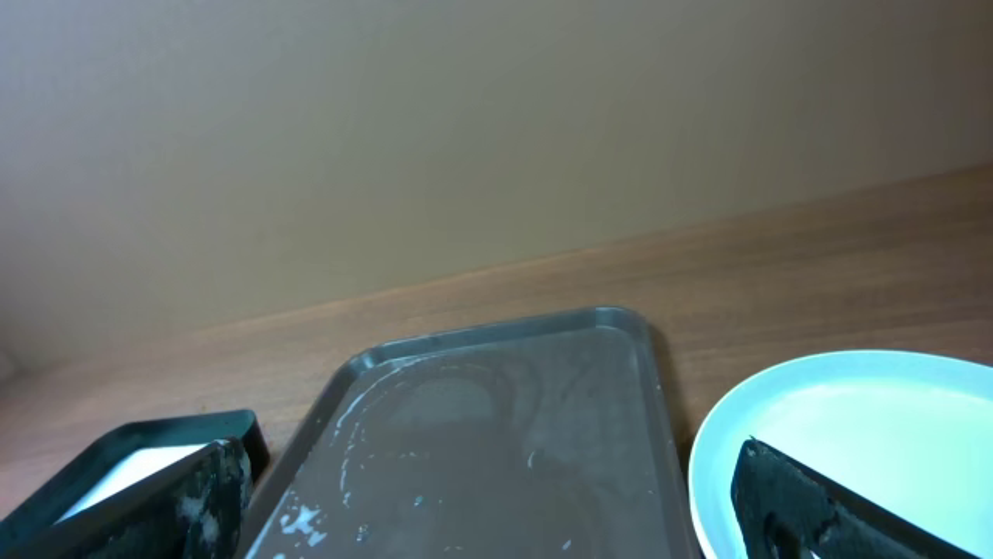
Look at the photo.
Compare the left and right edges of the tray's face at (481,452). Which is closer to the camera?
The right edge.

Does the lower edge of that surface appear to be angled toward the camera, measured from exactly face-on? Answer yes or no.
Yes.

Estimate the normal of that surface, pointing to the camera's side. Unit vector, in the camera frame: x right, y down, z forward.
[-0.28, -0.86, -0.42]

